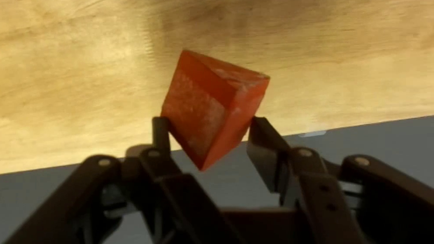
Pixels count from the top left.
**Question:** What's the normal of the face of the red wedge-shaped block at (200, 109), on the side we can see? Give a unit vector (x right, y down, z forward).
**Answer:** (-0.66, 0.11, -0.74)

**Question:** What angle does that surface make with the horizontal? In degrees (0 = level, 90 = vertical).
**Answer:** 57°

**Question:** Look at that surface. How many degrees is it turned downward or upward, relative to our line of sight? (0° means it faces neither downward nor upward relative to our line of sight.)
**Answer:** downward by 7°

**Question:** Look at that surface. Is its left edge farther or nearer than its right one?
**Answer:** farther

